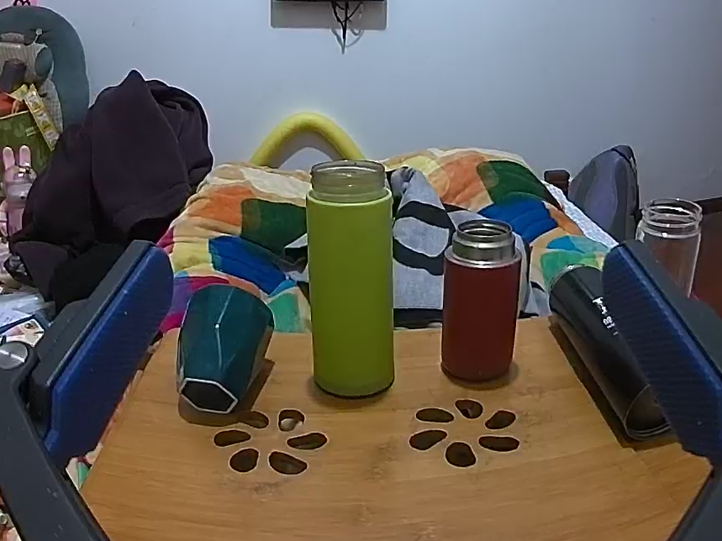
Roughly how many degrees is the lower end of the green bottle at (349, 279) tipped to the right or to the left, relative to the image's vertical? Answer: left by 1 degree
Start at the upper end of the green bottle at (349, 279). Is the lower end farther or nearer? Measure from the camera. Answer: farther
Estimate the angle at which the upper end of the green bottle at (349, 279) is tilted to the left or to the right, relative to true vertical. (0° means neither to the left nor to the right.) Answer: right by 3 degrees
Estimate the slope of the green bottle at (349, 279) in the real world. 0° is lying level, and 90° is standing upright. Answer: 87 degrees
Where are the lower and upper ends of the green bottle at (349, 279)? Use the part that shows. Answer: (348, 396) and (351, 161)
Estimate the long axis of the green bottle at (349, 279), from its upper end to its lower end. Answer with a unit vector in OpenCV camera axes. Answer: [-0.02, 0.92, 0.39]
